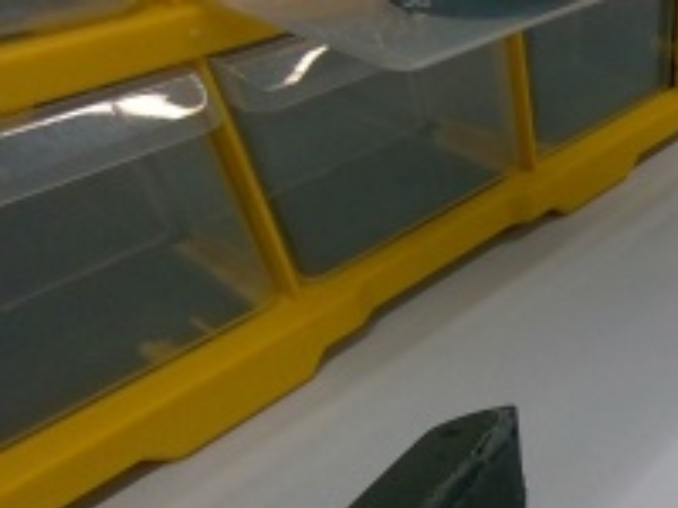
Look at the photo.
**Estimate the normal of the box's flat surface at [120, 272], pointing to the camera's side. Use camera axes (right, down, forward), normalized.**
(0.54, 0.40, -0.74)

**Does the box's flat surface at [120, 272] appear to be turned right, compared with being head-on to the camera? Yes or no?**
Yes

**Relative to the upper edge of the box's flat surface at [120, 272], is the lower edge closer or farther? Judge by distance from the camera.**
Farther

